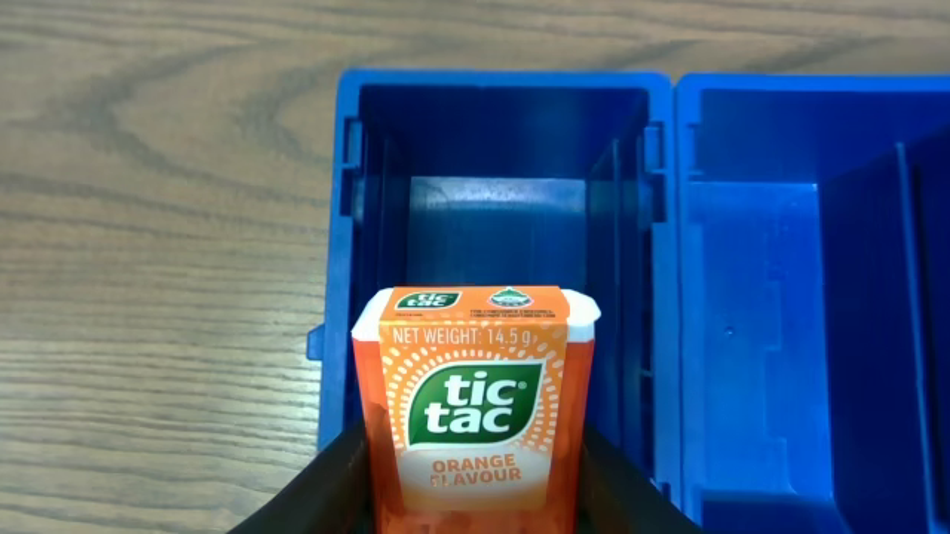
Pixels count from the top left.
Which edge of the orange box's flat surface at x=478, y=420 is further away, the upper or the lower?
The lower edge.

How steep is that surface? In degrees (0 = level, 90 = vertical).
25 degrees.

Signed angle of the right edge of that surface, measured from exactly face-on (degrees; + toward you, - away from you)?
0

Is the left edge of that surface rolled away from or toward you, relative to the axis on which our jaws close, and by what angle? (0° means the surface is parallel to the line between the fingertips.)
2 degrees toward me.

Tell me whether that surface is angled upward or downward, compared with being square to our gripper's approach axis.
Upward.

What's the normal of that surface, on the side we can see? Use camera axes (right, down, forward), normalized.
(-0.01, 0.30, -0.95)

